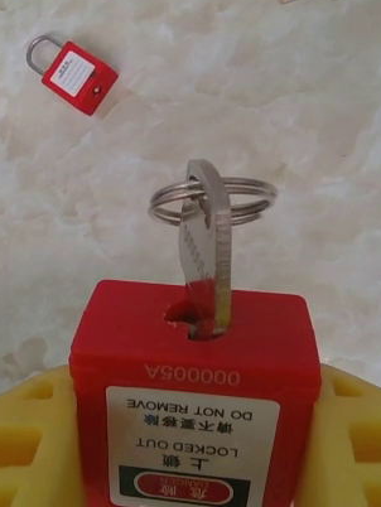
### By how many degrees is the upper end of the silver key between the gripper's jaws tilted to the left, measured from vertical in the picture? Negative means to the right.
-1

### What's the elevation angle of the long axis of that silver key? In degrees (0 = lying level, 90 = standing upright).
12 deg

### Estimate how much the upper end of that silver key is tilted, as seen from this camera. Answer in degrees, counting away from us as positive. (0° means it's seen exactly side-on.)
-5

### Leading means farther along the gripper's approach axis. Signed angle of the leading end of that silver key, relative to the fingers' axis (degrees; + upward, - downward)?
65

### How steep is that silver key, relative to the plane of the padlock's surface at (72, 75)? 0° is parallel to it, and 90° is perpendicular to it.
11 deg

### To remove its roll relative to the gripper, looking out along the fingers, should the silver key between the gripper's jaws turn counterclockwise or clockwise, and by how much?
turn it CCW by 1 deg

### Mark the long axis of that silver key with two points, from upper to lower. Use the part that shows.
(209, 160) and (207, 338)

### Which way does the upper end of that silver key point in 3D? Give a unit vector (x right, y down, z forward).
[0.01, -1.00, -0.09]

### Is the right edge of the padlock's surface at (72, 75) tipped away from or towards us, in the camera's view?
towards

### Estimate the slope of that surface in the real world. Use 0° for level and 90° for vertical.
1 deg

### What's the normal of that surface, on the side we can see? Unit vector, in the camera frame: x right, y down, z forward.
[-0.37, -0.11, -0.92]

